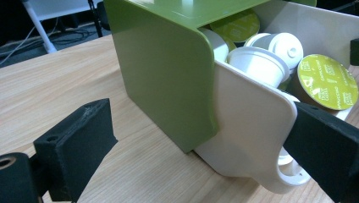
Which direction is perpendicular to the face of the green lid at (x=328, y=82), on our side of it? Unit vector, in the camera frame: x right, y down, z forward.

(0.03, -0.46, -0.89)

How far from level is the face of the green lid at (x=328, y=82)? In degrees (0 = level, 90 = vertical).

18 degrees

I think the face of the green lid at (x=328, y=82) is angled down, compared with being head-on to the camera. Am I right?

no

